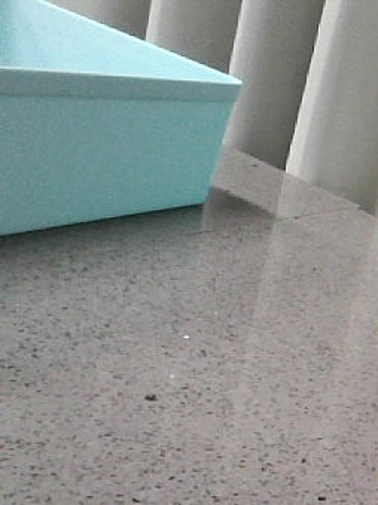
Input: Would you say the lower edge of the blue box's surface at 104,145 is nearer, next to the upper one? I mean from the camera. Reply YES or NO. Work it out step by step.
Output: Normal (right, down, forward): (0.75, 0.44, -0.50)
Result: NO
